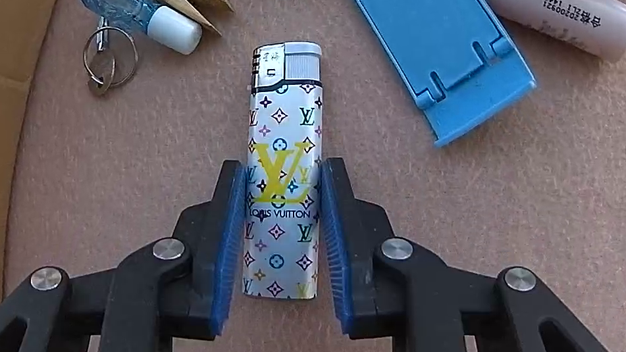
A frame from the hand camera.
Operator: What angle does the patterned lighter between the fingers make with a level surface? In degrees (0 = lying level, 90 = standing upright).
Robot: 0 degrees.
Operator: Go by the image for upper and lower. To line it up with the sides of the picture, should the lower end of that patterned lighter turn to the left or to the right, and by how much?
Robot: Turn it to the right by 2 degrees.
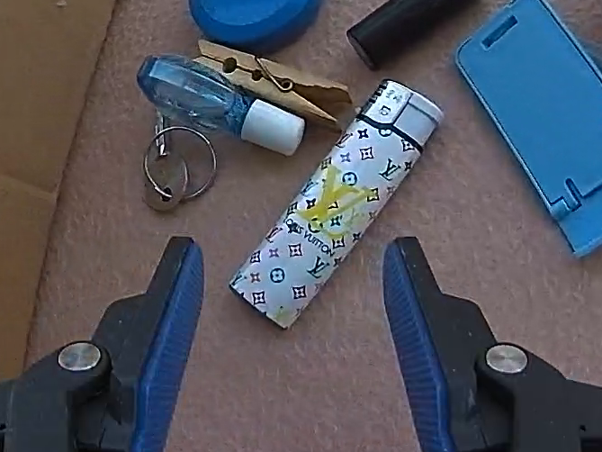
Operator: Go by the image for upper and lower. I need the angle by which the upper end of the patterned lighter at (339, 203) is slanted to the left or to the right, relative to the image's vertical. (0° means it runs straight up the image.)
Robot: To the right by 37 degrees.
